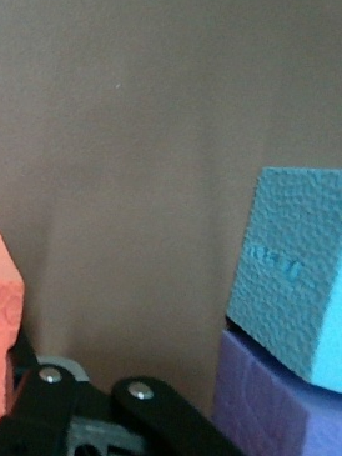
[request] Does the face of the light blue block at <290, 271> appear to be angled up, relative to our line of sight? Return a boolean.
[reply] true
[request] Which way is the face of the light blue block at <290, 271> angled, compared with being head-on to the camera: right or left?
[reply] left
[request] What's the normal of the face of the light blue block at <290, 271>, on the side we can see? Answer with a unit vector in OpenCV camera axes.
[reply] x=-0.94, y=-0.20, z=-0.27
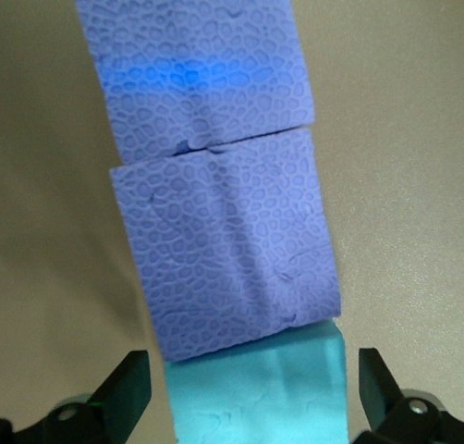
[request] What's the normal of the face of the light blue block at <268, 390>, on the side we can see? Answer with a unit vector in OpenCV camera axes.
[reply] x=0.02, y=0.16, z=-0.99
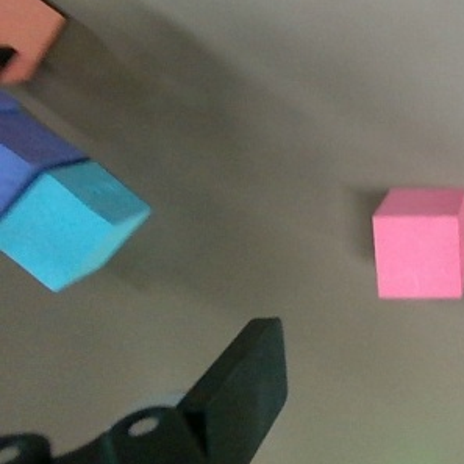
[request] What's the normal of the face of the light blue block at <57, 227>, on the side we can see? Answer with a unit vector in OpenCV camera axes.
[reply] x=-0.32, y=0.27, z=-0.91
